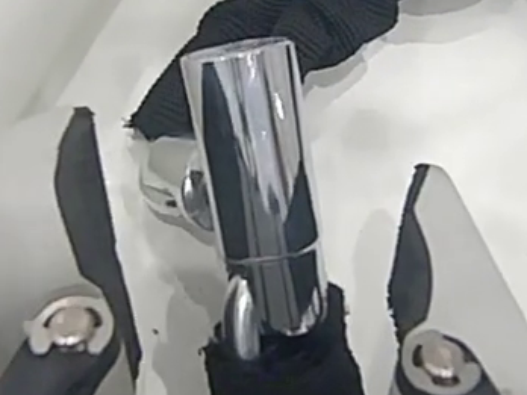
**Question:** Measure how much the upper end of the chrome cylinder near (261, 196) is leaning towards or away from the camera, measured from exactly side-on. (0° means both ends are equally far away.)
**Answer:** towards the camera by 1 degree

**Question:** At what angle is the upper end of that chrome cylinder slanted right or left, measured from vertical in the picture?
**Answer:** left by 9 degrees

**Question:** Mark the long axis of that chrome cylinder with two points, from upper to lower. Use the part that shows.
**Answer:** (237, 43) and (286, 350)

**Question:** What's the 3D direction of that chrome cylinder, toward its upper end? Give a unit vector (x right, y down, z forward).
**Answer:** [-0.16, -0.99, -0.02]

